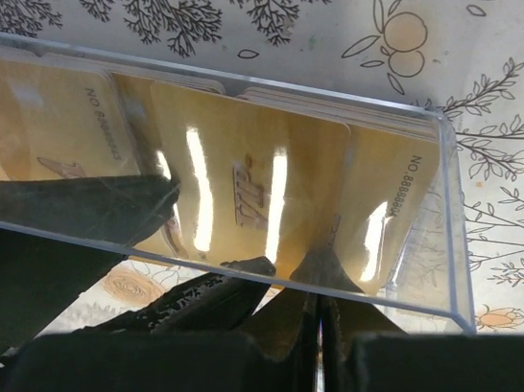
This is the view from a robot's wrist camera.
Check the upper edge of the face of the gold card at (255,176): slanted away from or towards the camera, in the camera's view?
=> towards the camera
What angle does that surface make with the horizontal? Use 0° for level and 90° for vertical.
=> 14°
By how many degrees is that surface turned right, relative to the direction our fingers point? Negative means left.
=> -9
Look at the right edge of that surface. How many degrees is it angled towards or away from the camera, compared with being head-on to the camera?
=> 19° towards the camera
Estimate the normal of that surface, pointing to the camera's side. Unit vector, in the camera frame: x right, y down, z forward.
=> [-0.27, 0.51, -0.82]
